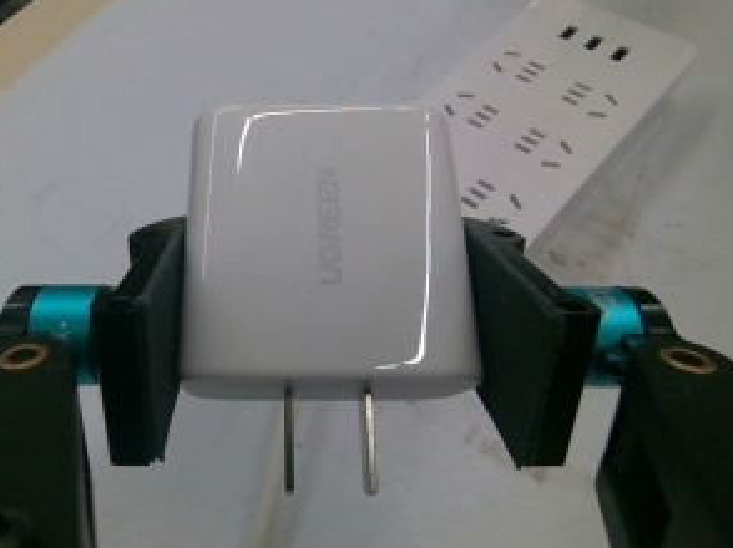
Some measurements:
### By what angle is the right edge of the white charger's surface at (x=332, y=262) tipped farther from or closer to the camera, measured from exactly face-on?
Farther from the camera by 3 degrees.

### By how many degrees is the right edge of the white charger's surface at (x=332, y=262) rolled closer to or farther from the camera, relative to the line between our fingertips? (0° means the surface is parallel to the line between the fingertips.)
Closer to the camera by 3 degrees.

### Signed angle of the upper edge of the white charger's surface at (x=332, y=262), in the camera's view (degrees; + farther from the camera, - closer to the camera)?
20

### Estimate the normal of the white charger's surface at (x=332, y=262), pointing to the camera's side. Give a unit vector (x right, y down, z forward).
x=0.10, y=-0.32, z=-0.94

